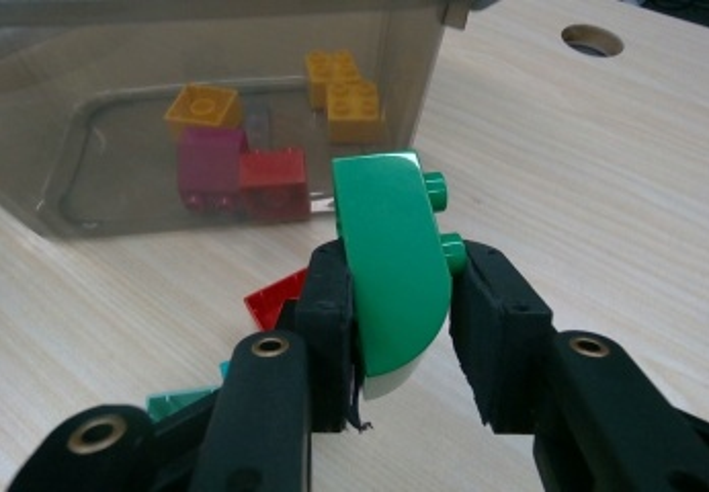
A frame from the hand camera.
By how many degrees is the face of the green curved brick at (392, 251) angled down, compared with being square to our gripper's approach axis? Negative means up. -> -40
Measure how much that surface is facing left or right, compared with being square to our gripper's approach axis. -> left by 1 degree
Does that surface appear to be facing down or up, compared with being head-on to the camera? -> up
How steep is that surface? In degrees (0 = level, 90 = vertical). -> 13 degrees
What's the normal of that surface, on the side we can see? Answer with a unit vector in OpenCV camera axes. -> (-0.03, -0.38, -0.92)
